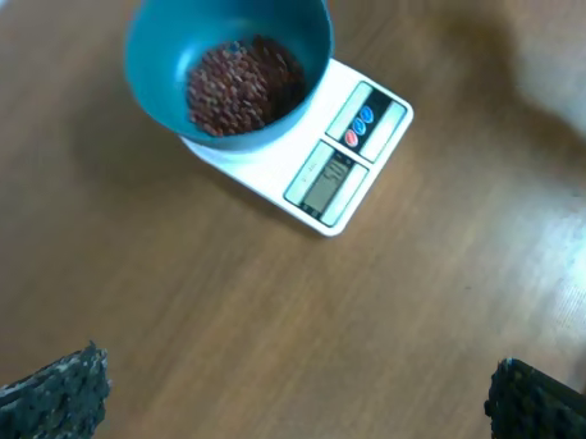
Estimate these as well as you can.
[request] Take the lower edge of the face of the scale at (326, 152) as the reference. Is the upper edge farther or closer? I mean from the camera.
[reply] Farther.
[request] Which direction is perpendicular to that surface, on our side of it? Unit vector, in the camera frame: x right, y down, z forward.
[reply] [0.00, -0.19, -0.98]
